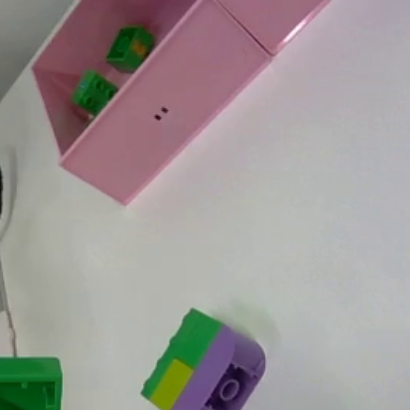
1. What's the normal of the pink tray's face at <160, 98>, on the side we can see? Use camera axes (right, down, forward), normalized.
x=0.36, y=0.58, z=-0.73
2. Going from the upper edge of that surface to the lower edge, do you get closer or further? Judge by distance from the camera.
Further
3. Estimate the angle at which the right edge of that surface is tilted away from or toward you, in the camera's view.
Away by 21 degrees
